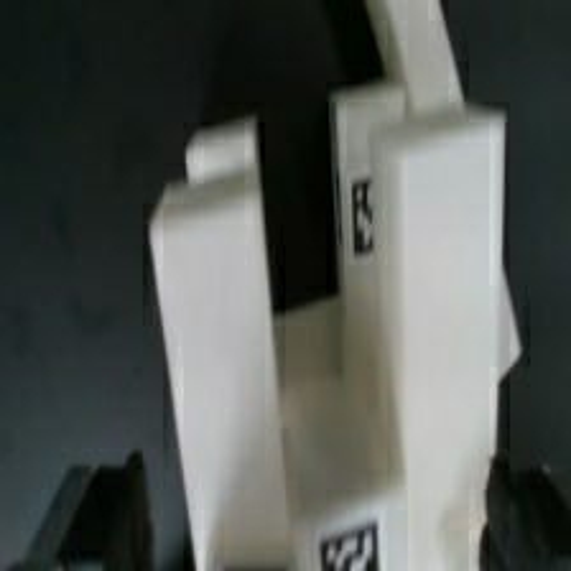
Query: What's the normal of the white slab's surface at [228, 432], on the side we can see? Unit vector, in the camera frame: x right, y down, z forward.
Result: [0.06, 0.24, -0.97]
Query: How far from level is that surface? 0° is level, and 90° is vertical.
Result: 5 degrees
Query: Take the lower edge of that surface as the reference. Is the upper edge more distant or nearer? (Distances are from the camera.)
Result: Nearer
